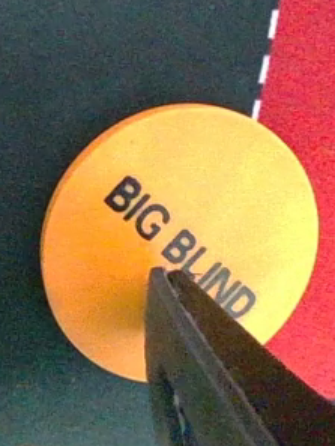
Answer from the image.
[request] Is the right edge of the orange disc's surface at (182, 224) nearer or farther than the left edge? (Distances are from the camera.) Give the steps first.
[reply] Normal (right, down, forward): (0.36, 0.35, -0.86)
Result: farther
